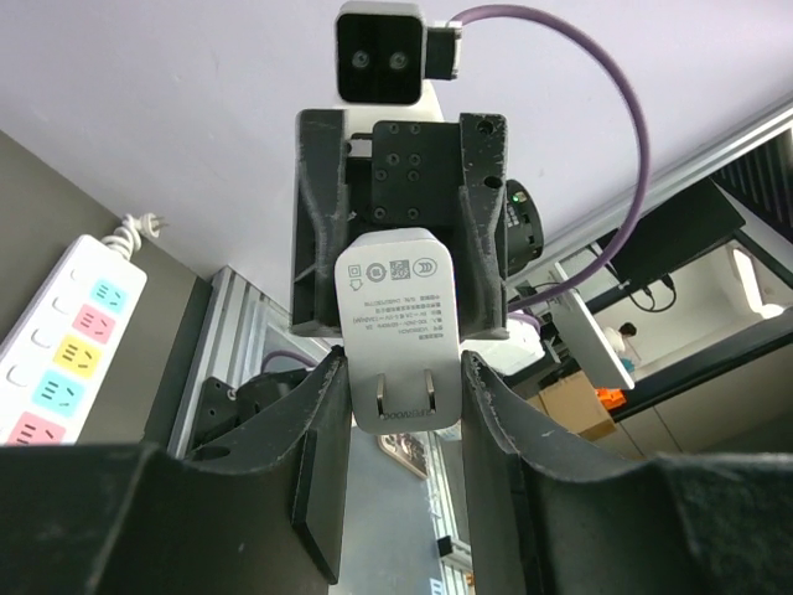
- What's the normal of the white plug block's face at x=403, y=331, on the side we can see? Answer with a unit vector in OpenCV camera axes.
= (-0.03, 0.17, -0.99)
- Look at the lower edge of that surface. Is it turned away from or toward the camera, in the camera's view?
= Away from the camera.
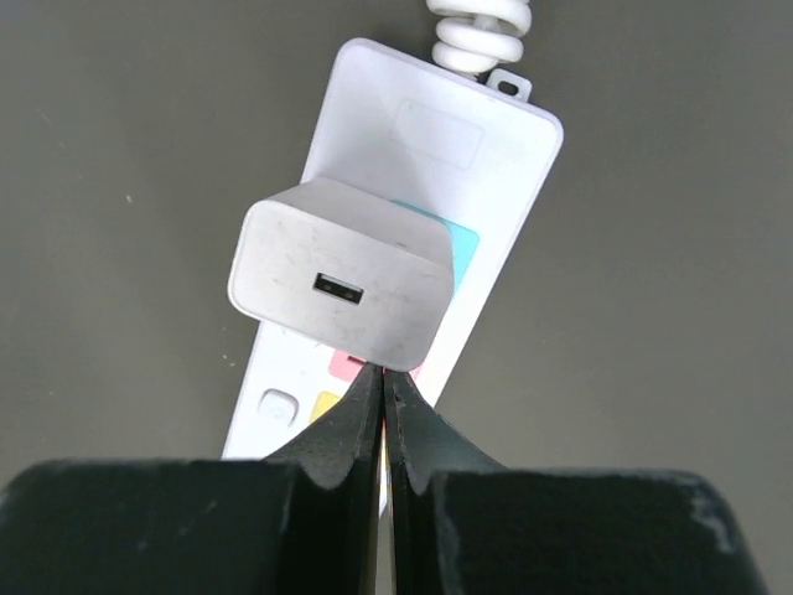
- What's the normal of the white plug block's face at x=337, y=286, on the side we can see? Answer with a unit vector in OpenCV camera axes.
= (-0.09, 0.33, -0.94)
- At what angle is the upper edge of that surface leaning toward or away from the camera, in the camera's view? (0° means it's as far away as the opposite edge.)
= Toward the camera by 18°.
